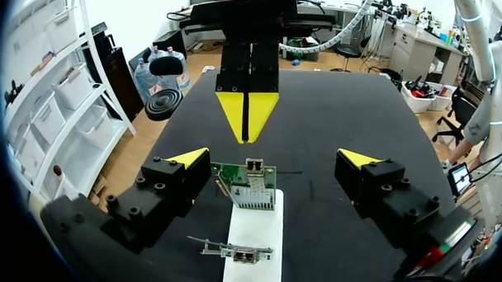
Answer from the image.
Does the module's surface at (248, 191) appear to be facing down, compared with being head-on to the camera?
yep
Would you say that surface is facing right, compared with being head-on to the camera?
nope
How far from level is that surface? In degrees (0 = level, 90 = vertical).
86 deg
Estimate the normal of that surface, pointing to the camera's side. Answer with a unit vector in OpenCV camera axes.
x=-0.09, y=0.76, z=-0.65
